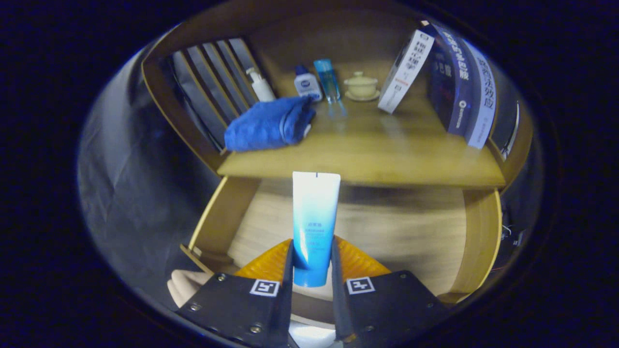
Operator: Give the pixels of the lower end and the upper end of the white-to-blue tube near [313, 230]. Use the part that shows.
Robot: [308, 286] and [317, 172]
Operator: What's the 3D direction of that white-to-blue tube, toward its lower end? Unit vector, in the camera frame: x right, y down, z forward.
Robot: x=-0.06, y=1.00, z=-0.04
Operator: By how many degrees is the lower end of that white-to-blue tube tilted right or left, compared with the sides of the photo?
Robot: 4° left
